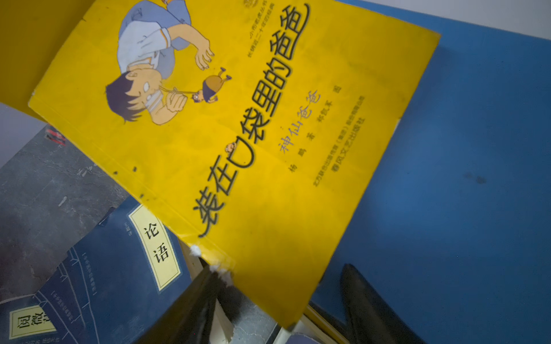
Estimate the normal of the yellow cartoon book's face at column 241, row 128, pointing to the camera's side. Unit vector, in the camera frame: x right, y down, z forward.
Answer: [-0.14, -0.17, -0.98]
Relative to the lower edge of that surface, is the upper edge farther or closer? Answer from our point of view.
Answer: farther
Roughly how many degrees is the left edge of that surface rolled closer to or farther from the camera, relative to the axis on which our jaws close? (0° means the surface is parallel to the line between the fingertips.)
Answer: farther from the camera by 8 degrees
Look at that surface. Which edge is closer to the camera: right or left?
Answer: the right edge
